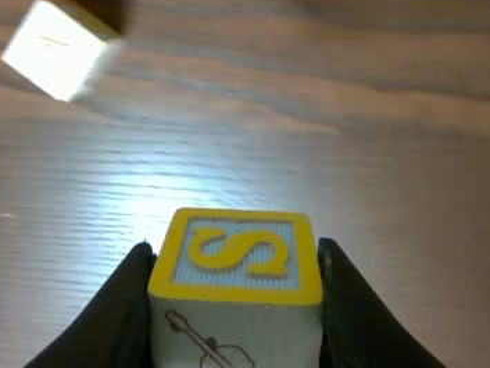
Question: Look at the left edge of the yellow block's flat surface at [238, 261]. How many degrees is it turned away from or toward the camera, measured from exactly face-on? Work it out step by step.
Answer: Normal (right, down, forward): (0.05, -0.87, -0.48)
Result: toward the camera by 4 degrees

